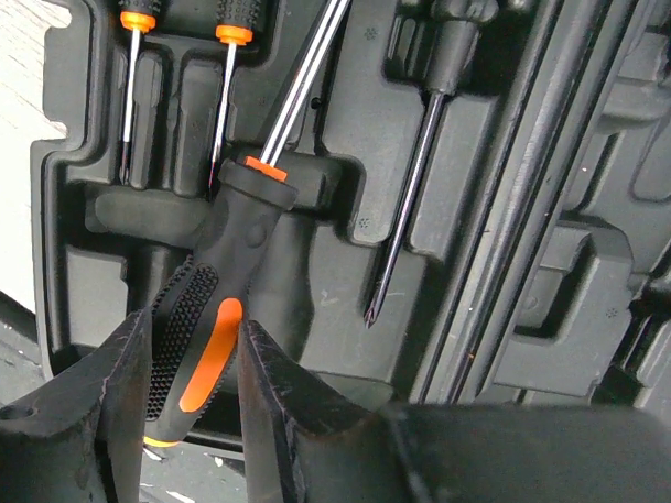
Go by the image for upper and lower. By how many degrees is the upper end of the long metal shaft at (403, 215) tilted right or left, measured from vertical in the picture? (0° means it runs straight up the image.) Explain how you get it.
Ends: upper (439, 92); lower (370, 328)
Result: right by 16 degrees
